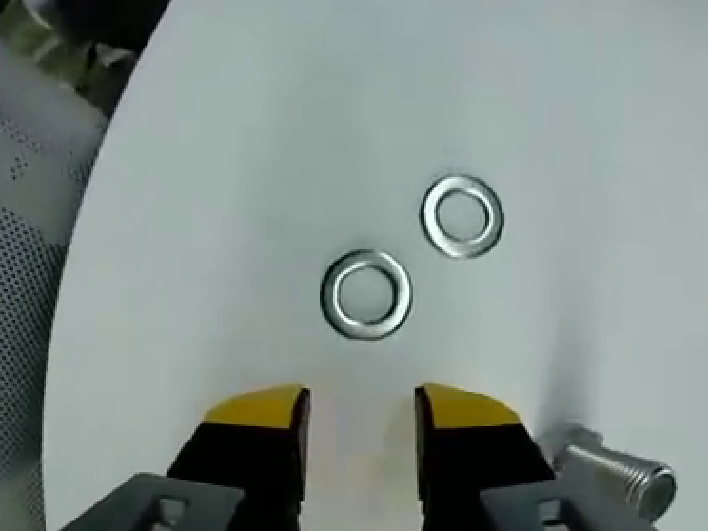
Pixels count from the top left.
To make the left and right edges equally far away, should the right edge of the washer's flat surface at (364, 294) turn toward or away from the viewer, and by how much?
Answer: 0 deg
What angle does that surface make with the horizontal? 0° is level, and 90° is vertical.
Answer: 0 deg
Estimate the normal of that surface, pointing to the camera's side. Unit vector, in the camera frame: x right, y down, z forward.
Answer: (-0.02, -0.21, -0.98)
